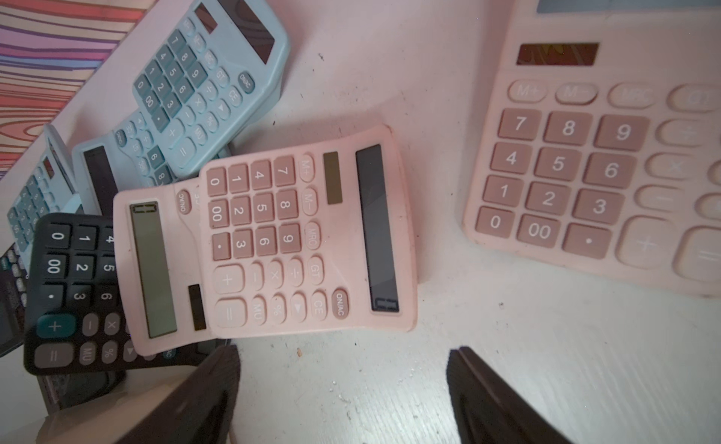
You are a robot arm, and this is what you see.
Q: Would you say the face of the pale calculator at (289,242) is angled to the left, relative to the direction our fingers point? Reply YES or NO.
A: YES
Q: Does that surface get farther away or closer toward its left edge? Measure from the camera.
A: farther away
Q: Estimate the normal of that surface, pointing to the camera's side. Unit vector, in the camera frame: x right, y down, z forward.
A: [-0.11, -0.04, -0.99]
